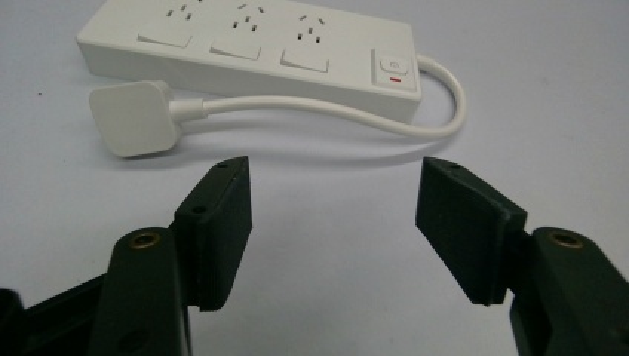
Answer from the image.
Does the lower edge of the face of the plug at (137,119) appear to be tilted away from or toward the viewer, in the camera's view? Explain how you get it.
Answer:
Normal (right, down, forward): [0.17, 0.42, -0.89]
Result: Away from the viewer.
